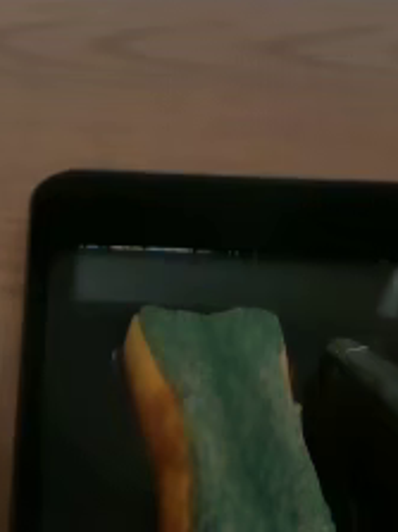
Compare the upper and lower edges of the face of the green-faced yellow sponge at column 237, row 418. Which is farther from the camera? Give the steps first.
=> Normal (right, down, forward): (0.19, -0.71, -0.68)
Result: the upper edge
